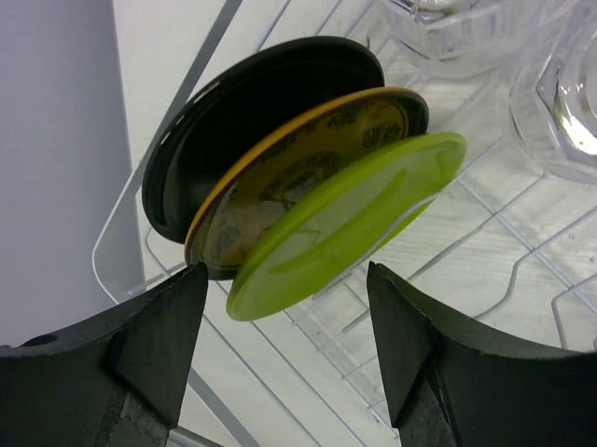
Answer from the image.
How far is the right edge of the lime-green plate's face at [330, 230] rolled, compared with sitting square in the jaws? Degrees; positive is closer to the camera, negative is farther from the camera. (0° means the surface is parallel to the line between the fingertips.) -28
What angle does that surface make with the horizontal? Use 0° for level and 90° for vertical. 67 degrees
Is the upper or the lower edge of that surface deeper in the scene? lower
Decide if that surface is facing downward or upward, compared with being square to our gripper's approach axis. down
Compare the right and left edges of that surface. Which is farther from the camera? right
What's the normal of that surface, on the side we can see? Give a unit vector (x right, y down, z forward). (0.47, 0.75, -0.47)
